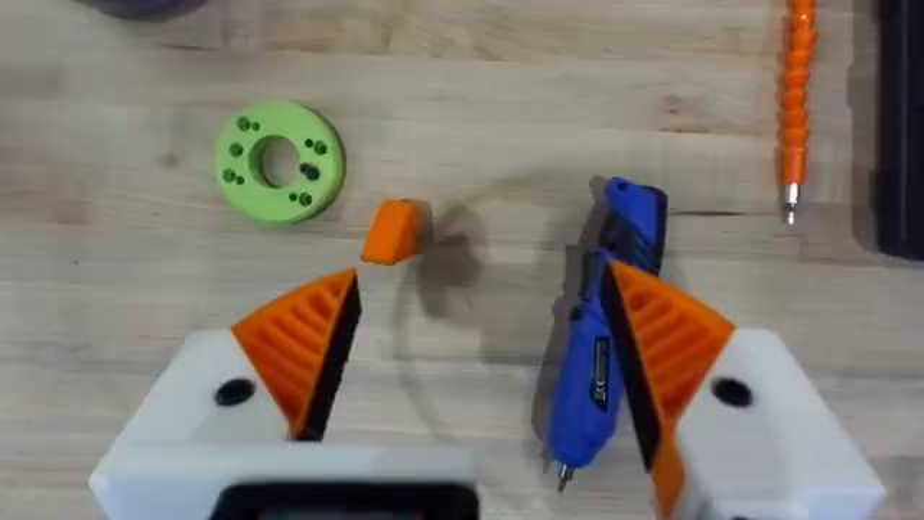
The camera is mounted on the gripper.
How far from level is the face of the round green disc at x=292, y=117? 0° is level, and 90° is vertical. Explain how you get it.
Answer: Normal (right, down, forward): x=-0.03, y=0.07, z=-1.00
Up: x=-0.03, y=0.07, z=-1.00
Result: 0°
